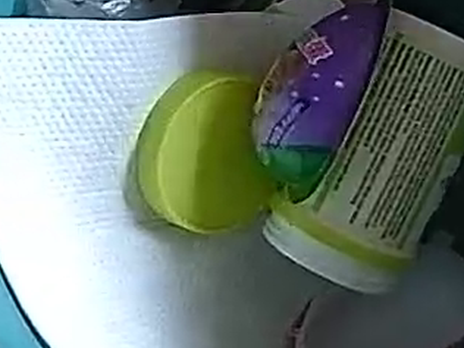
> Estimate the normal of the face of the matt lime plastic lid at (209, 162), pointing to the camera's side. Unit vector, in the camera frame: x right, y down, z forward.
(0.52, 0.26, -0.81)
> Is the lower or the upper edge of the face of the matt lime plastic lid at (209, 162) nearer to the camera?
the upper edge
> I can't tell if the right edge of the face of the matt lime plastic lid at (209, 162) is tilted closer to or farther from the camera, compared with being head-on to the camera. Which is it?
farther from the camera
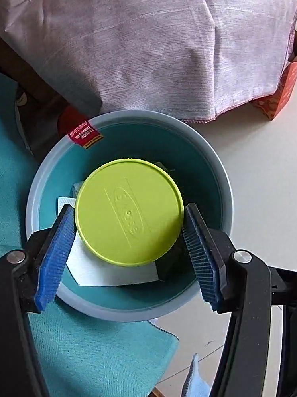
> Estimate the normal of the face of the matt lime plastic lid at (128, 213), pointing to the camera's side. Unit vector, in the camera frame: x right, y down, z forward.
(0.07, -0.02, -1.00)
